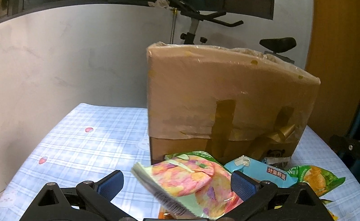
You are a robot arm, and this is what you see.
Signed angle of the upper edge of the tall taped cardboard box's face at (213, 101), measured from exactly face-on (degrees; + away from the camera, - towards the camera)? -23
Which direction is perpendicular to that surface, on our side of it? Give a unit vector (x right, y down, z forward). (-0.04, 0.45, -0.89)
